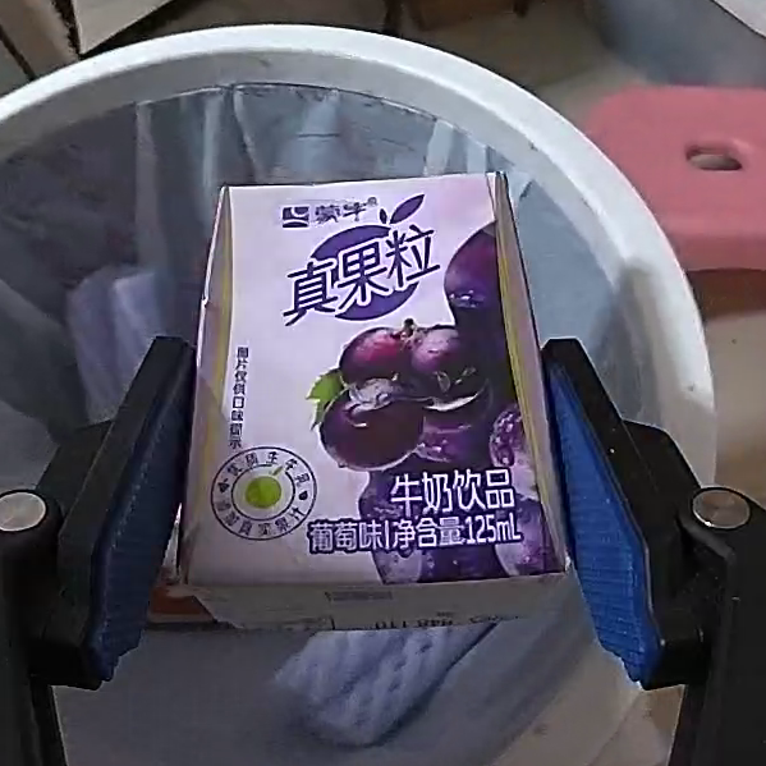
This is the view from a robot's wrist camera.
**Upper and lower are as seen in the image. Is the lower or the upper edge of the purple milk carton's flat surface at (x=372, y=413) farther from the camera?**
upper

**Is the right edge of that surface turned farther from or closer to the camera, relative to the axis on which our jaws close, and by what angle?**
closer by 6°

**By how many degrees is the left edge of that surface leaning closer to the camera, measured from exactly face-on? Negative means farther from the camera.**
-5

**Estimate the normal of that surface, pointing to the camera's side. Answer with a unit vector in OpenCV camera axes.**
(-0.07, -0.48, -0.87)

